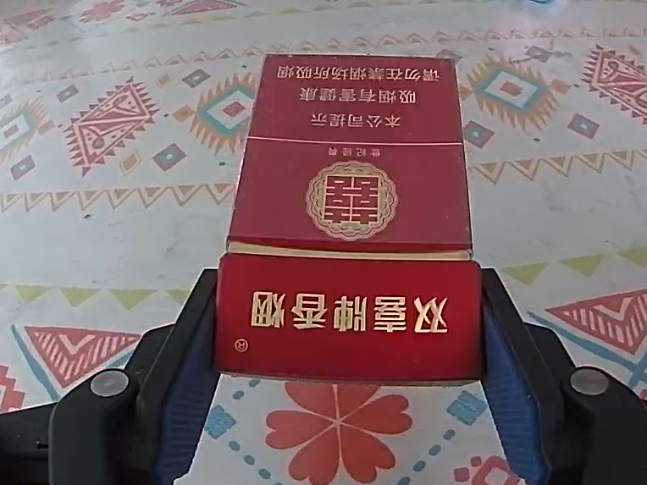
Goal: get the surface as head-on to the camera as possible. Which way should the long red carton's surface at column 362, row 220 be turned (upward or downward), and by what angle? turn it 28° down
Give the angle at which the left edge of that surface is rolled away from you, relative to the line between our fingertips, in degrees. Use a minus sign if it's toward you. -1
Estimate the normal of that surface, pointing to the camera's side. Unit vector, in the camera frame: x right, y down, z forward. x=-0.01, y=-0.44, z=-0.90
